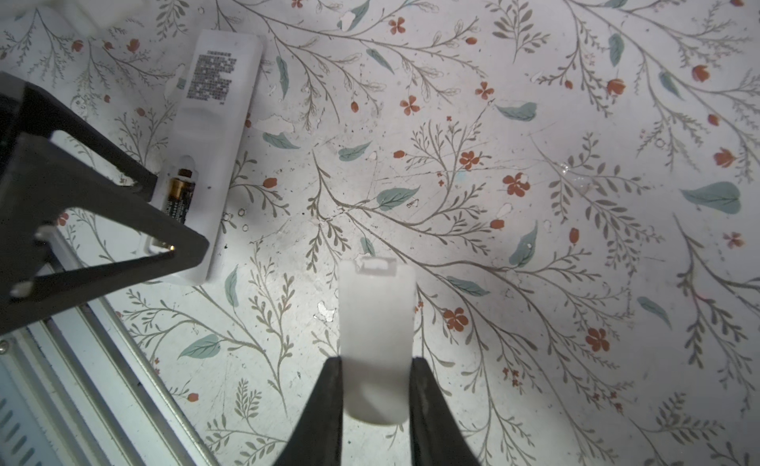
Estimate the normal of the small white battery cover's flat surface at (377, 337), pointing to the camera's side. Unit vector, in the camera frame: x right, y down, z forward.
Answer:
x=-0.01, y=0.15, z=-0.99
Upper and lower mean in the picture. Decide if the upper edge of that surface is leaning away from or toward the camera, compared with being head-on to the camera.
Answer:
toward
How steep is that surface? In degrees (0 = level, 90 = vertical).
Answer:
14 degrees
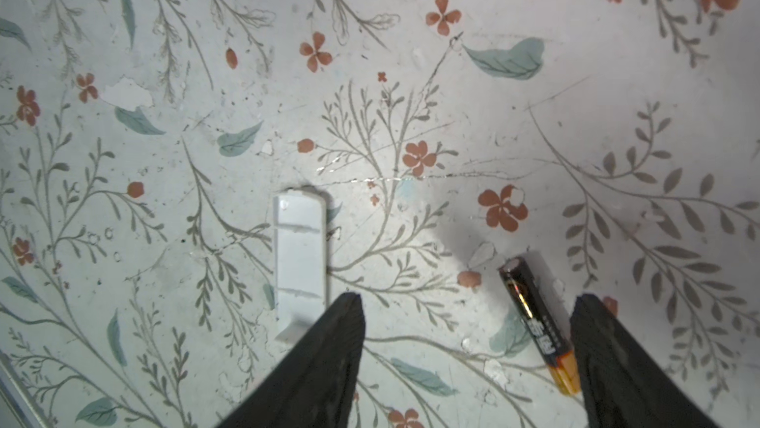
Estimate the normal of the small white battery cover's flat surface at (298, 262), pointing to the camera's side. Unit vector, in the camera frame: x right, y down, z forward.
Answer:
x=-0.46, y=0.33, z=-0.83
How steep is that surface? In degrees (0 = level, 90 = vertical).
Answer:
2 degrees
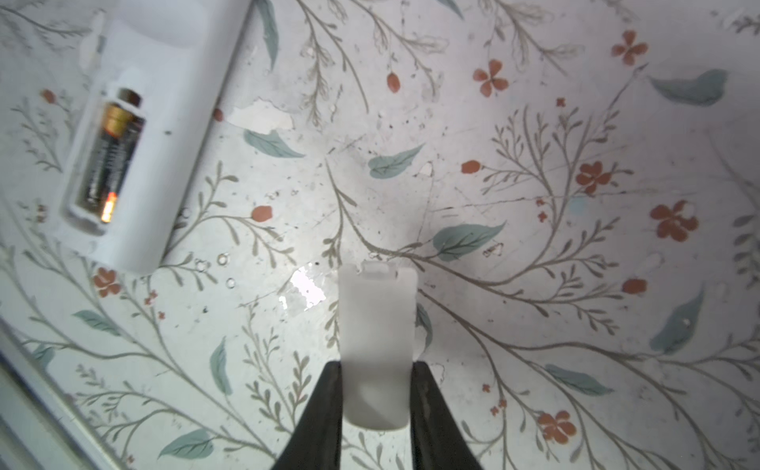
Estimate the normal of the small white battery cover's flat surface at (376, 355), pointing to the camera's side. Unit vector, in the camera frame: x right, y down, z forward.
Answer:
x=0.04, y=0.26, z=-0.96
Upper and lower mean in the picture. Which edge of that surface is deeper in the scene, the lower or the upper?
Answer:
lower
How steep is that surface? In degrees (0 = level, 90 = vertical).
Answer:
13 degrees
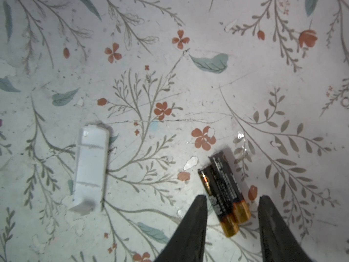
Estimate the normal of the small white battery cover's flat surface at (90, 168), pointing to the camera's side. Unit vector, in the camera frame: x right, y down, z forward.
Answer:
x=-0.44, y=0.12, z=-0.89
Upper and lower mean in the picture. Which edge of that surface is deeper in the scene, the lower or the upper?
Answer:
lower
